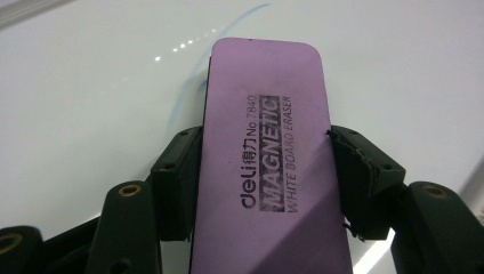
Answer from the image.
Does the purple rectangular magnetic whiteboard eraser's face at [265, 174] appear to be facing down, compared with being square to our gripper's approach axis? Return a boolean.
false

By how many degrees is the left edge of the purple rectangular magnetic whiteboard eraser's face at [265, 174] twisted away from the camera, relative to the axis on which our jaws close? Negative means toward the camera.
-4

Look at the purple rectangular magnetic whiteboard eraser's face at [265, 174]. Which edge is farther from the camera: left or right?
right

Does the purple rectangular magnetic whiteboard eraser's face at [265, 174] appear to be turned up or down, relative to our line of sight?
up

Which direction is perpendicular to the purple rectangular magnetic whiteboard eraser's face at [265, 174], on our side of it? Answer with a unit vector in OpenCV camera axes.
[0.07, -0.40, -0.91]

